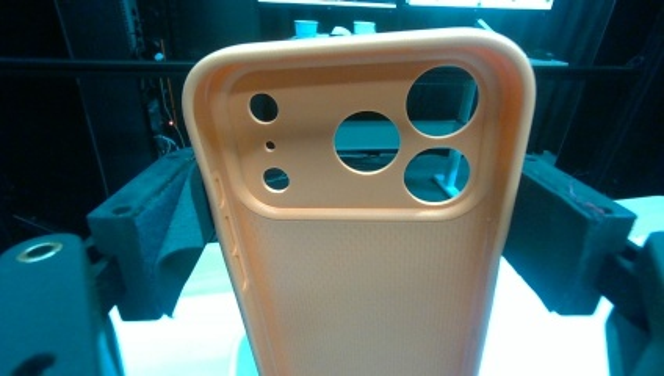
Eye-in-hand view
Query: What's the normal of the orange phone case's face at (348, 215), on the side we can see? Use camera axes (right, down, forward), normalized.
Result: (-0.11, 0.37, -0.92)
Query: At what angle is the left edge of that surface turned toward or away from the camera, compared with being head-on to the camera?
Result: Away from the camera by 4 deg.
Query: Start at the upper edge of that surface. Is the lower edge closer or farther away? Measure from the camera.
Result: Farther away.
